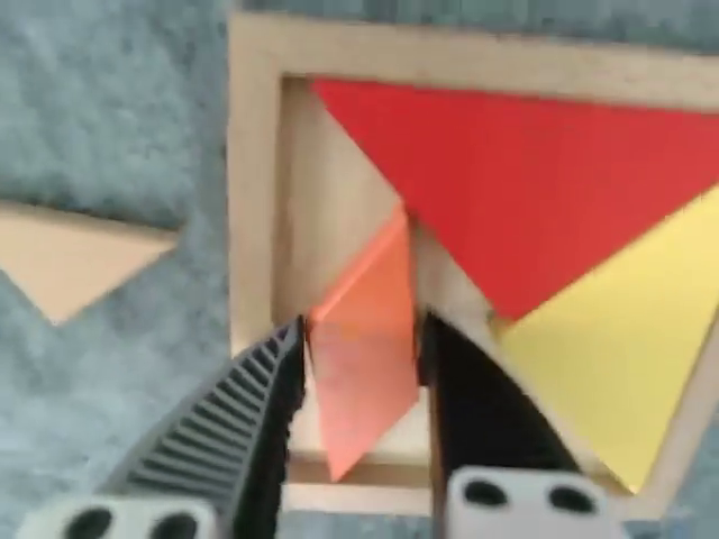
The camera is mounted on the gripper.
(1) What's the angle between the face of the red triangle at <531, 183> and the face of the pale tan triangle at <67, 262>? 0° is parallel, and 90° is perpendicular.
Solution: 2 degrees.
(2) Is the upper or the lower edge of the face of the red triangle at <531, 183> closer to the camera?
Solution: Upper.
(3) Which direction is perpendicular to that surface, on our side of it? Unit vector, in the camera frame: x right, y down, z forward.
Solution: x=-0.01, y=0.39, z=-0.92
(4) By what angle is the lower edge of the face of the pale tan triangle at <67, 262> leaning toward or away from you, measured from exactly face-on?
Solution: 24 degrees away.
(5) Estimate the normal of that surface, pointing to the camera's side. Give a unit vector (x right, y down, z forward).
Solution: x=0.03, y=0.38, z=-0.92
